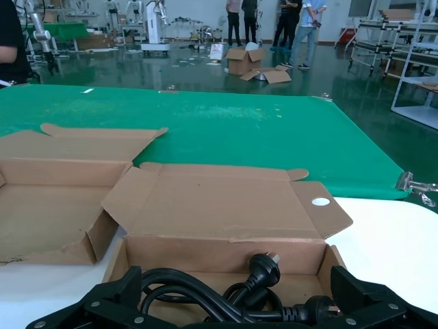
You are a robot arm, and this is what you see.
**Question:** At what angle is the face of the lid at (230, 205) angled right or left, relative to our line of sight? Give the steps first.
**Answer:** Normal (right, down, forward): x=0.03, y=-0.93, z=-0.37
Result: Right by 5°.

